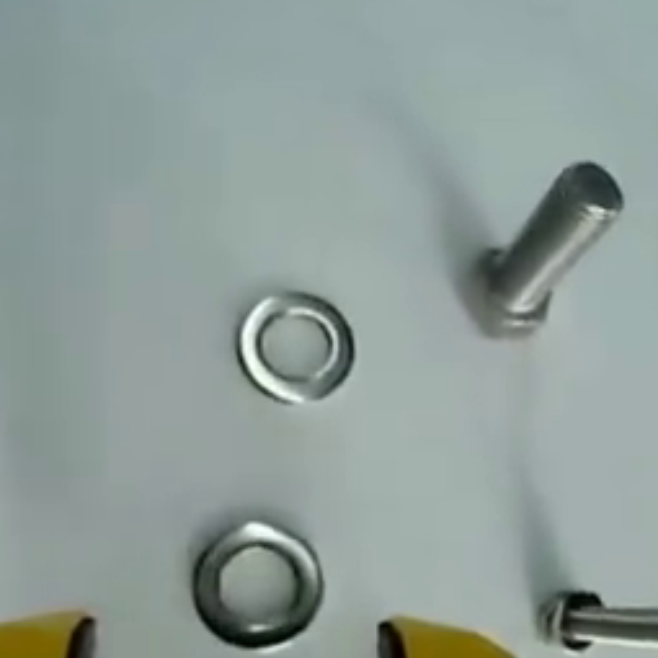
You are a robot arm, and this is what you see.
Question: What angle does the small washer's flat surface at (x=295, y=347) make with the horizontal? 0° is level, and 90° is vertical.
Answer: 1 degree.

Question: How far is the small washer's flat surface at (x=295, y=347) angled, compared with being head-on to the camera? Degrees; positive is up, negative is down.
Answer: 24

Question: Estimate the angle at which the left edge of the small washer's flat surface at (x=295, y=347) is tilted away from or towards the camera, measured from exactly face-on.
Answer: 7 degrees towards.

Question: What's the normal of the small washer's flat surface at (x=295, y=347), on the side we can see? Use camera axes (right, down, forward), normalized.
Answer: x=0.17, y=-0.43, z=-0.88

